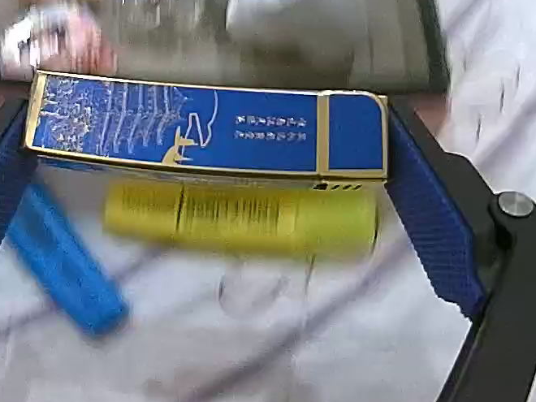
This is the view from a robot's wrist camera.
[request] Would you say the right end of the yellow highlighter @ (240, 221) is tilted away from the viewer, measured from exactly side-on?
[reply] no
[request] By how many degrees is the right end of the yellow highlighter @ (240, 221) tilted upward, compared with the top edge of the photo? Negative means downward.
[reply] -6
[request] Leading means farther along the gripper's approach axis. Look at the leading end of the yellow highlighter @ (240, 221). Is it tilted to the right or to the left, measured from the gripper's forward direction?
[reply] left
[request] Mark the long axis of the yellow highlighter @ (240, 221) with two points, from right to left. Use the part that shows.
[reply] (376, 229) and (105, 202)
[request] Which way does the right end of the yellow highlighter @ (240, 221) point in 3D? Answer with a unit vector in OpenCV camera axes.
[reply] x=0.99, y=0.09, z=-0.12
